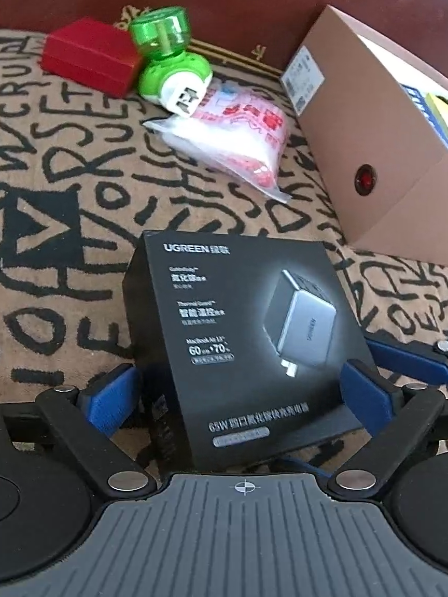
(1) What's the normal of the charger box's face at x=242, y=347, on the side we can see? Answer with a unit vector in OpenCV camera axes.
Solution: x=0.33, y=-0.49, z=-0.81
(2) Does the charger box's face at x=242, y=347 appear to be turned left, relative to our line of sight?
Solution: no
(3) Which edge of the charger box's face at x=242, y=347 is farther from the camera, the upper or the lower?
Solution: the upper edge
